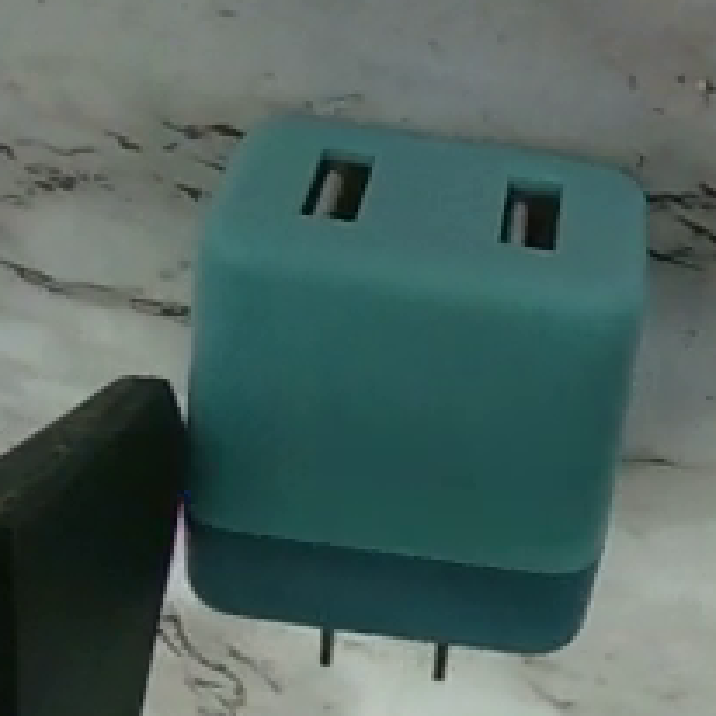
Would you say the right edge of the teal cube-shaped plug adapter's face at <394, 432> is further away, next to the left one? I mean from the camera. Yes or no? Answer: No
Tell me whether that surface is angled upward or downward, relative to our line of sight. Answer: Downward
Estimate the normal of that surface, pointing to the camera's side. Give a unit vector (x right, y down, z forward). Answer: [-0.17, 0.44, -0.88]
